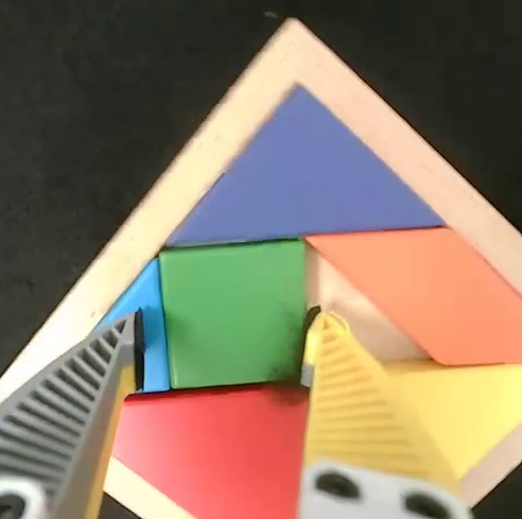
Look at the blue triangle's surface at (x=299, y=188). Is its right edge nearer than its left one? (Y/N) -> N
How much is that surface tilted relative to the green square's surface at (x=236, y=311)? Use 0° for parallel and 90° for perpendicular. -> 3 degrees
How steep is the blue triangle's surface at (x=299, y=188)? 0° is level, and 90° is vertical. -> 4 degrees
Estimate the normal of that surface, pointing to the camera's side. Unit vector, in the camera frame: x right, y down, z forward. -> (0.15, 0.25, -0.96)
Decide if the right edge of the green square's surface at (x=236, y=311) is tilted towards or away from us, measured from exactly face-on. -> away from us
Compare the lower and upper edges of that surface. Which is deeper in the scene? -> the lower edge
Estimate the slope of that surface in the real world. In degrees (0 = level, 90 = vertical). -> 2 degrees
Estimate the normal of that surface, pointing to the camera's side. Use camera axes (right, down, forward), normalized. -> (0.18, 0.21, -0.96)
